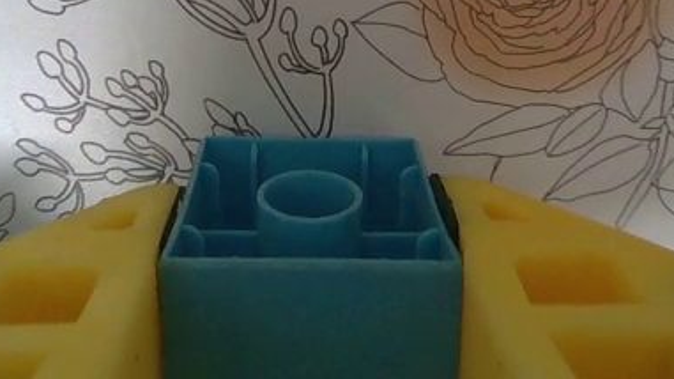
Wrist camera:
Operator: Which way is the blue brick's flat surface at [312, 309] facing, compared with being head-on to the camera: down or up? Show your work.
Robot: Normal (right, down, forward): (0.01, 0.47, -0.88)
Result: Down.
